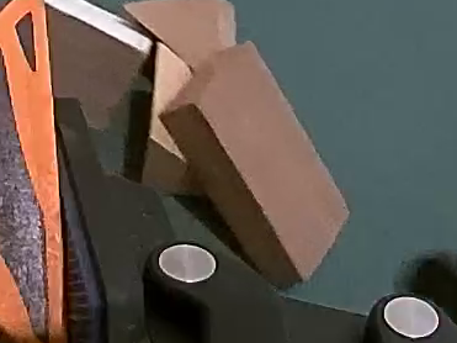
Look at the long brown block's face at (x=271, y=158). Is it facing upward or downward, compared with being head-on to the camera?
up
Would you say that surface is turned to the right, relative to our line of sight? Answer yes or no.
yes
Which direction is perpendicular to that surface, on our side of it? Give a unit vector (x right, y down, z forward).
(0.65, -0.20, -0.73)
